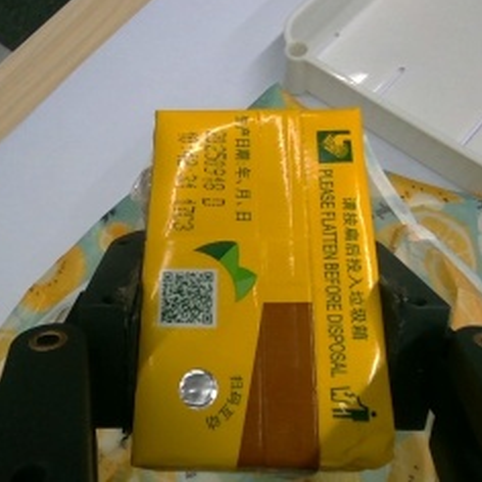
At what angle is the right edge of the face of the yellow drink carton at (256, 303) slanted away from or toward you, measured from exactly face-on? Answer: 5 degrees away
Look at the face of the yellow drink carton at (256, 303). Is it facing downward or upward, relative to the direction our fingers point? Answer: Up
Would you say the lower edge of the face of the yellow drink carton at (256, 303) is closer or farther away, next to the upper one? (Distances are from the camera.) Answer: Closer
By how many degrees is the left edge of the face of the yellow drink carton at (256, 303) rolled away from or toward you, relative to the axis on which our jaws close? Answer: 2 degrees away
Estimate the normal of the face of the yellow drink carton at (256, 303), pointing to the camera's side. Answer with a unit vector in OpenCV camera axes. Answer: (0.04, -0.34, -0.94)
